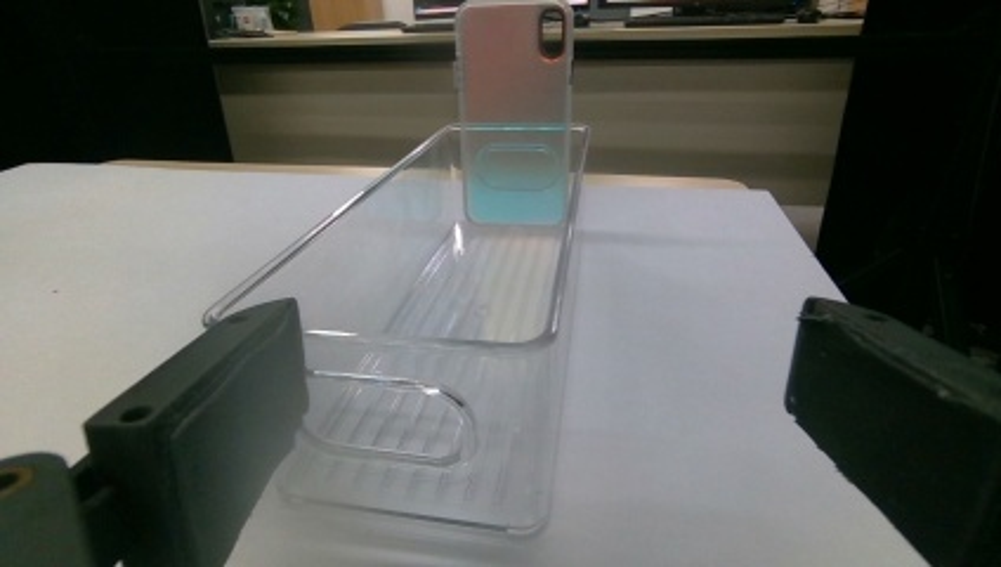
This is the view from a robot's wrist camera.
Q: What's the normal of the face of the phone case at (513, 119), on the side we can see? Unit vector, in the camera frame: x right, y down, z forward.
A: [-0.14, 0.47, -0.87]
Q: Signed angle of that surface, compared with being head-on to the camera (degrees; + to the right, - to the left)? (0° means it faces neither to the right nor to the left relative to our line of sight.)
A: -7
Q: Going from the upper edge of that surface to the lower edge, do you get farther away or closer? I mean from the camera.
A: Farther away
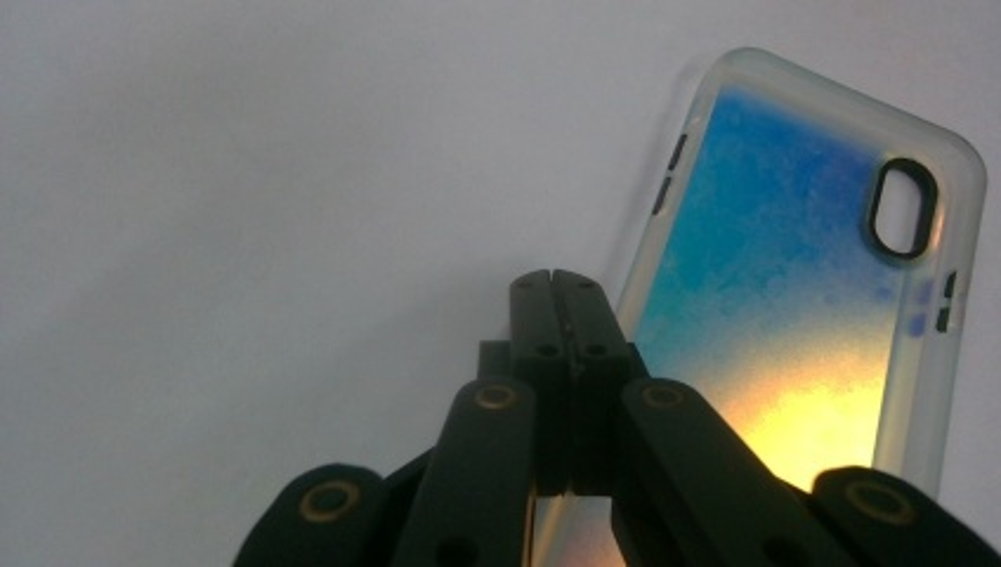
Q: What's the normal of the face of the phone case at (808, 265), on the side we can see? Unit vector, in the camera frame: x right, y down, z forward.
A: [0.15, -0.24, -0.96]
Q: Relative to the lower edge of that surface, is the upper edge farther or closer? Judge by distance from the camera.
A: Farther
